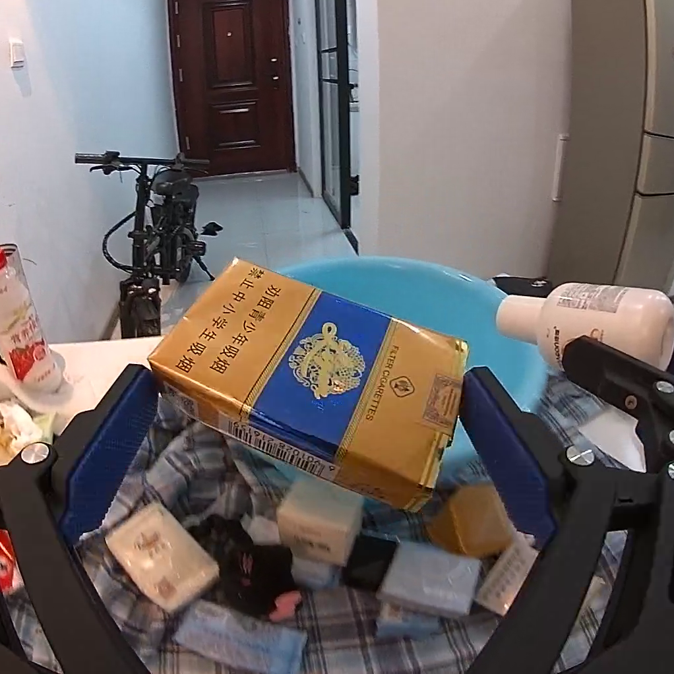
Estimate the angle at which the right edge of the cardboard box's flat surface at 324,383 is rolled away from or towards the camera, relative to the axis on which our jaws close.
5 degrees away

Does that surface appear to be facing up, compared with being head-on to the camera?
yes

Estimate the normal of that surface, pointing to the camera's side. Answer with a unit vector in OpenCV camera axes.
[0.15, -0.60, -0.79]

